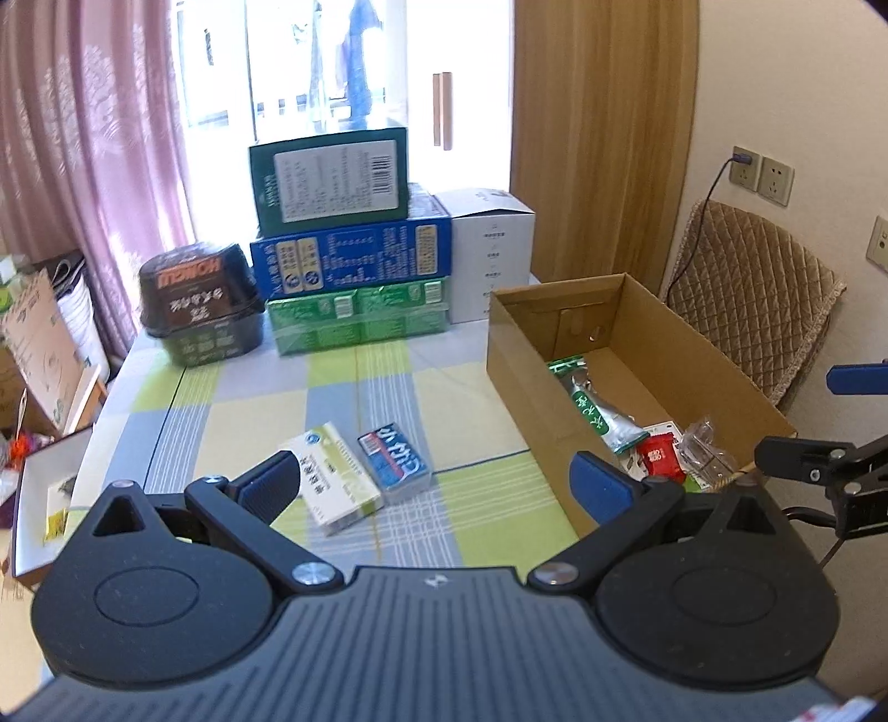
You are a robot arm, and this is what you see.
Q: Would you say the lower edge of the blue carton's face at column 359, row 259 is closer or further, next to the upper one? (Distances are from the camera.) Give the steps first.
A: Normal (right, down, forward): [0.24, 0.60, -0.77]
Result: Further.
